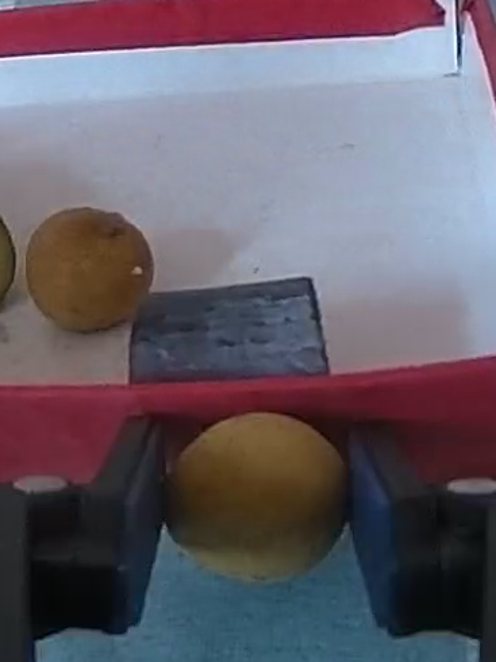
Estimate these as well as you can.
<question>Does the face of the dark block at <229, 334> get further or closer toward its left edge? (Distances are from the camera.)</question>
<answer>Further</answer>
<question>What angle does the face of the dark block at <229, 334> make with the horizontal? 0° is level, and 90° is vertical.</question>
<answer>14°</answer>
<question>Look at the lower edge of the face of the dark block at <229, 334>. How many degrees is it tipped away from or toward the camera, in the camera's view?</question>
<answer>38° toward</answer>
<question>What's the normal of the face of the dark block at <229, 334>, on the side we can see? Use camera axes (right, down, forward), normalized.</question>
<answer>x=-0.15, y=-0.61, z=-0.78</answer>
